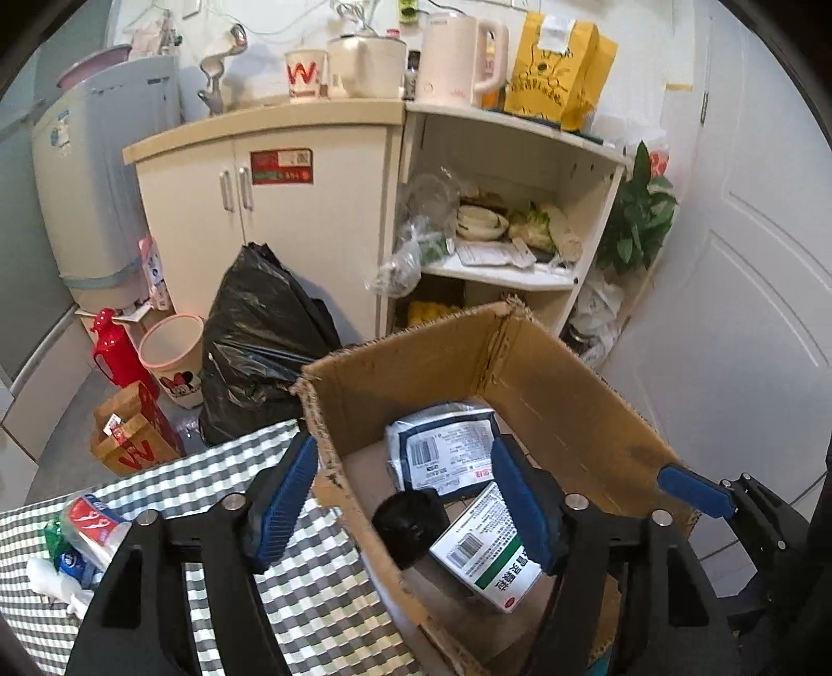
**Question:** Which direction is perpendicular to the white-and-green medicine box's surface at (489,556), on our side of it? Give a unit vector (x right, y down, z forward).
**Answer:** x=0.11, y=-0.76, z=-0.64

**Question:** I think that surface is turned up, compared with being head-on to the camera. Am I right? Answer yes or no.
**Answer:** yes

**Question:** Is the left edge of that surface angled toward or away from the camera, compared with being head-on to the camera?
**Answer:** toward the camera

